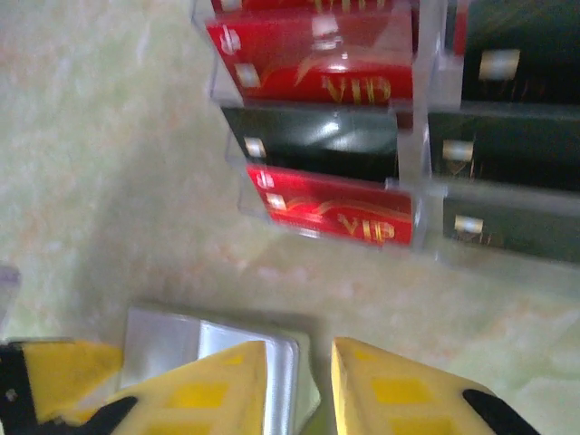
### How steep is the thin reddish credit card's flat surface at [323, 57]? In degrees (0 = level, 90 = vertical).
60 deg

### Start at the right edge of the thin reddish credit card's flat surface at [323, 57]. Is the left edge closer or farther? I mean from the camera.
farther

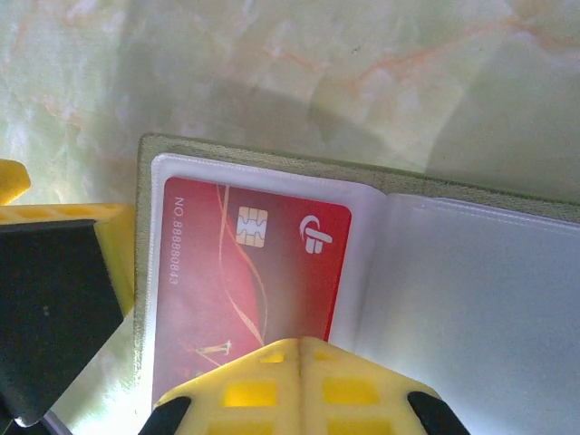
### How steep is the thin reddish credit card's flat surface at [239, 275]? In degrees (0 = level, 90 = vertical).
18 deg

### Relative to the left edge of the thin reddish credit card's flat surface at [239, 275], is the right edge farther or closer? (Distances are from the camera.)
closer

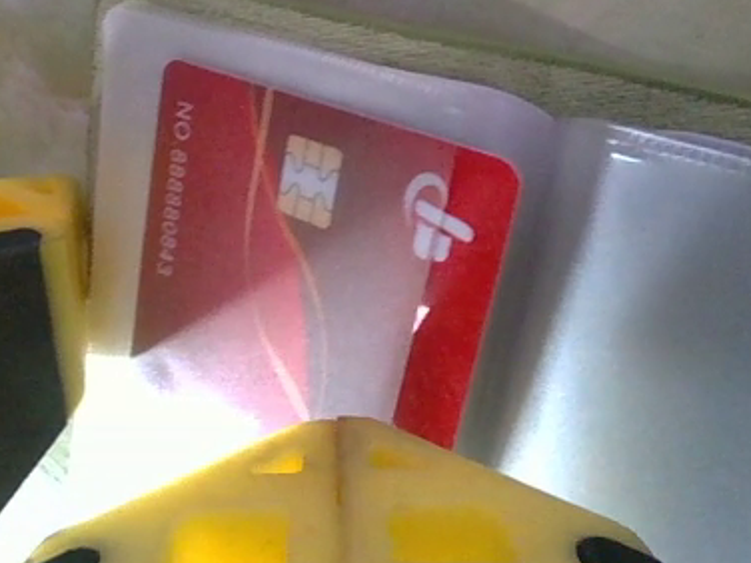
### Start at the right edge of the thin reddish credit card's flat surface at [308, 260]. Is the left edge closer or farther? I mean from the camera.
farther

